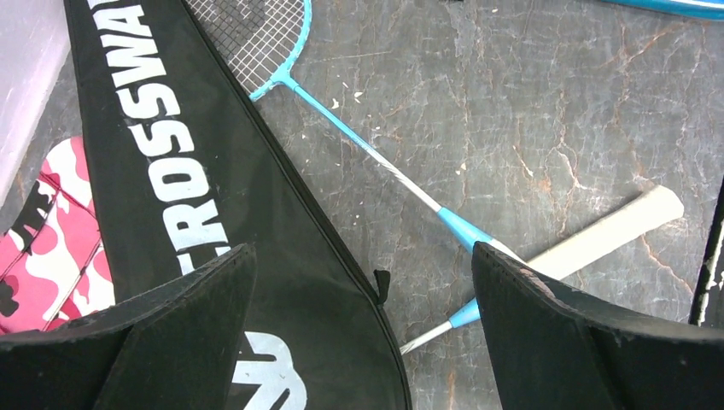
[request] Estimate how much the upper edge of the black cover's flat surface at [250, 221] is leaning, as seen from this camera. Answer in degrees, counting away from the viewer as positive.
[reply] 12
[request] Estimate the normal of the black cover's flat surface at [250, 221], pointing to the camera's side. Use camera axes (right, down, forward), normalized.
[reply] (0.02, -0.25, -0.97)
